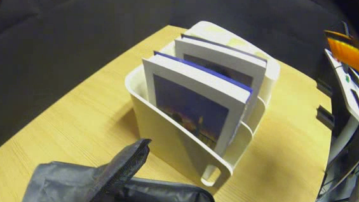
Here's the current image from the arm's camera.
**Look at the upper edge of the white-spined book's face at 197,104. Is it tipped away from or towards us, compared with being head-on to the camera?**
towards us

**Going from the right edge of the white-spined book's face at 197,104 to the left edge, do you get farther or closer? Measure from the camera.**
farther

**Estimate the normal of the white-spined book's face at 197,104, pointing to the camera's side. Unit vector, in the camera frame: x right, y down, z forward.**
x=-0.59, y=0.54, z=-0.60

